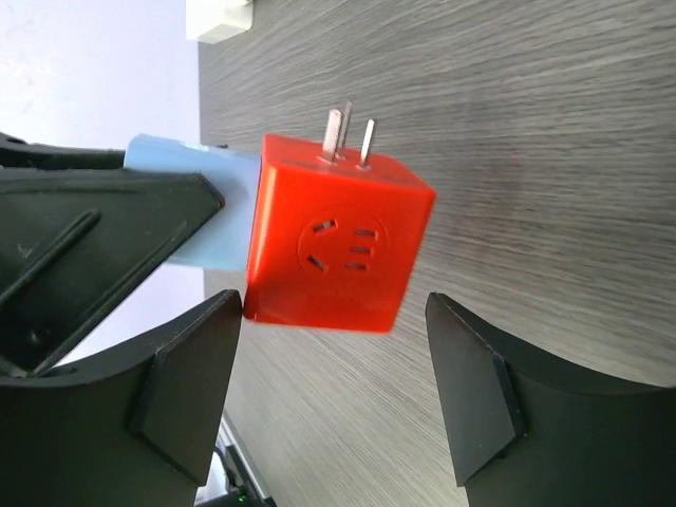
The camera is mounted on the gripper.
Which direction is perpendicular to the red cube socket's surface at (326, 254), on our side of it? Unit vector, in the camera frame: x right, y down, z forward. (0.14, 0.40, -0.91)
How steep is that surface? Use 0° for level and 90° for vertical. 69 degrees.
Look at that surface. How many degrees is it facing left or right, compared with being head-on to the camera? 7 degrees right.
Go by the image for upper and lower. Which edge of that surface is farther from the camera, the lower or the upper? The lower edge.
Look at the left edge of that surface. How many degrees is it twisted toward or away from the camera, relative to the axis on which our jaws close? 8 degrees toward the camera.
